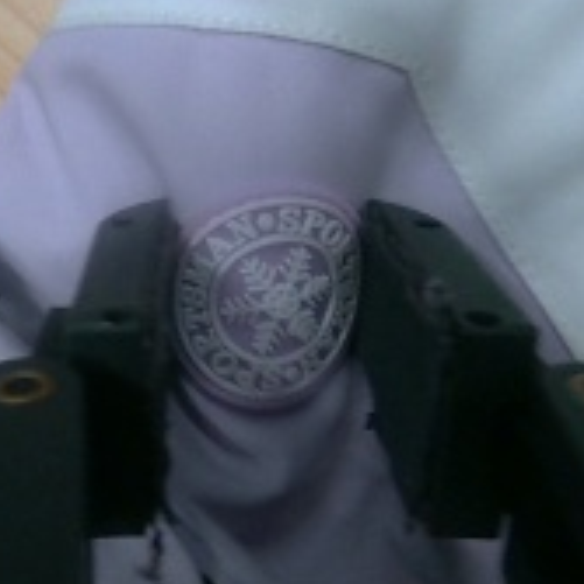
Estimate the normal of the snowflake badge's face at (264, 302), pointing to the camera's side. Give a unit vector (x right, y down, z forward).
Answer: (0.23, 0.04, -0.97)
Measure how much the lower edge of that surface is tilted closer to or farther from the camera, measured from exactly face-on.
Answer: Farther from the camera by 3 degrees.
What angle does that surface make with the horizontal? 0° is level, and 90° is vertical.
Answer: 19 degrees.
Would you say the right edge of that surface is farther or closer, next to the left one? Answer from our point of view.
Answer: Farther.
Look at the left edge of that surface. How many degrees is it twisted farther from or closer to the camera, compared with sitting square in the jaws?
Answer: Closer to the camera by 5 degrees.
